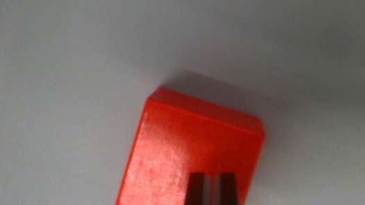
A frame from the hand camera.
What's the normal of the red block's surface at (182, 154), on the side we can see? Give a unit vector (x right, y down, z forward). [-0.12, 0.24, -0.96]
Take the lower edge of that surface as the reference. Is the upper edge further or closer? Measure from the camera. closer
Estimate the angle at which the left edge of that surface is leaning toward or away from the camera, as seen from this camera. 7° away
